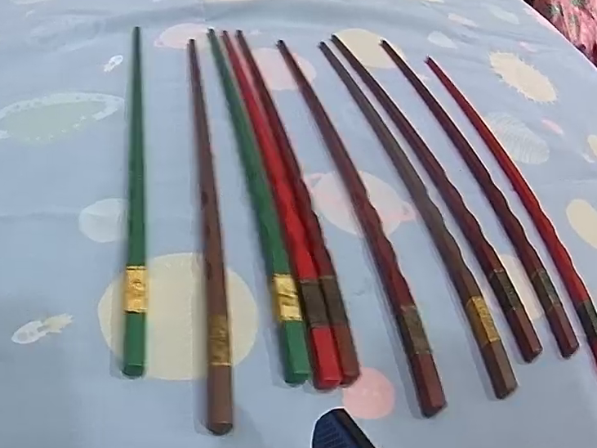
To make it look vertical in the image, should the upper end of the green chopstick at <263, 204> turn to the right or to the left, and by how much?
Turn it 14 deg to the right.
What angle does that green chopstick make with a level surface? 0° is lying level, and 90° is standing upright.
1 deg.
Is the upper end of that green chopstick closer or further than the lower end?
Further.
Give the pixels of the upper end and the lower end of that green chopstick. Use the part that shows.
<211, 29> and <300, 383>
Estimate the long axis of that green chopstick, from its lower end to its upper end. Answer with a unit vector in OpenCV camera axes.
[-0.21, -0.72, 0.66]
